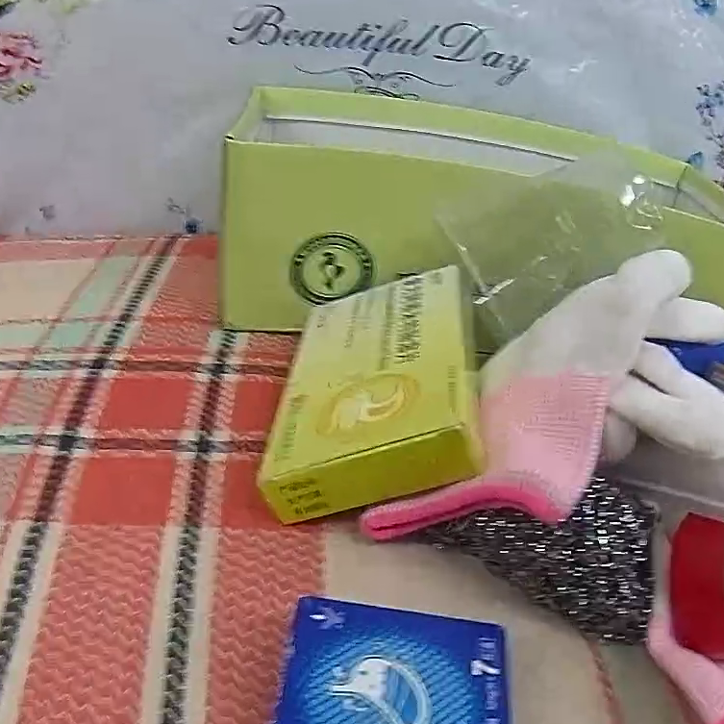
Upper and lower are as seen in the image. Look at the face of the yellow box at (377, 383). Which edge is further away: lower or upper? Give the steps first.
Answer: Normal (right, down, forward): x=-0.38, y=-0.81, z=-0.45
Result: Upper.
